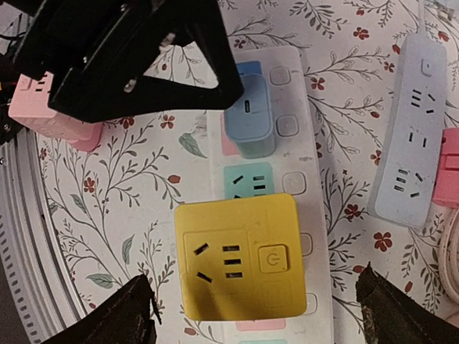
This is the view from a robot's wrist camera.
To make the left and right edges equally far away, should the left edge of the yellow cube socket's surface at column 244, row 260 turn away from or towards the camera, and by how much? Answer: Turn it towards the camera by 10 deg
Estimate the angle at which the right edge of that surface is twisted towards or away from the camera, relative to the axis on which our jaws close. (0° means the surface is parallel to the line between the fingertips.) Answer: Towards by 7 deg
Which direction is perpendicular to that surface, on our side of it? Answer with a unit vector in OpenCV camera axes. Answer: [-0.22, -0.20, -0.95]
